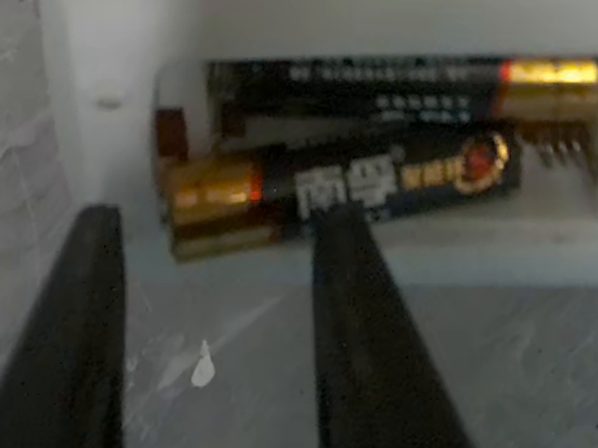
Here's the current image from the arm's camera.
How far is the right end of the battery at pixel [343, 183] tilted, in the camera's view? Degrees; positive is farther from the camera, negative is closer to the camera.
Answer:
-1
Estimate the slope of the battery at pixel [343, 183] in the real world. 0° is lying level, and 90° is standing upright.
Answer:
18°
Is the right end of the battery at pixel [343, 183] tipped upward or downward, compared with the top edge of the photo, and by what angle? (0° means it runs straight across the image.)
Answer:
11° up
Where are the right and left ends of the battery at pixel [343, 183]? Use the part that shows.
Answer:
[522, 148] and [168, 216]
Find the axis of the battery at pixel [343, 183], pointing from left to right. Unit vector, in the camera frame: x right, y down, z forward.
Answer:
(0.98, -0.17, -0.06)
